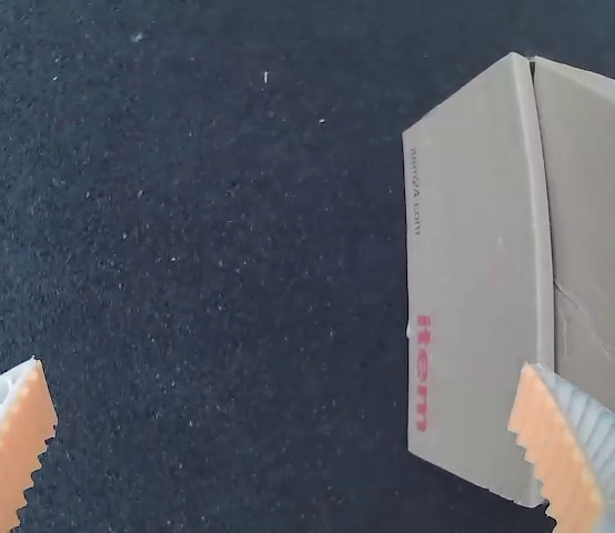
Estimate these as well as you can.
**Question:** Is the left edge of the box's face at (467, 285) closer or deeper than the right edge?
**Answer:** deeper

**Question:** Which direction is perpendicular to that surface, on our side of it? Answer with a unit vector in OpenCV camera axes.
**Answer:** x=-0.97, y=0.05, z=-0.25

